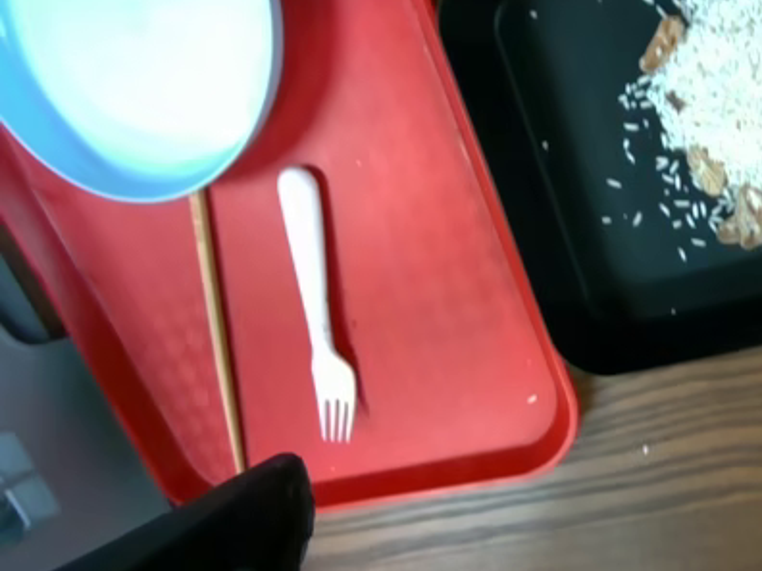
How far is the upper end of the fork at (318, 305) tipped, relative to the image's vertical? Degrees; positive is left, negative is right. 10
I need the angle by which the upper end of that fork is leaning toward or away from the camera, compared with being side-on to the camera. 21 deg toward
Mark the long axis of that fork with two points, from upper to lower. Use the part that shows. (293, 167) and (343, 442)
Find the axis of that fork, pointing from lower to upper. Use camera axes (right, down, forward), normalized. x=-0.13, y=-0.93, z=-0.33
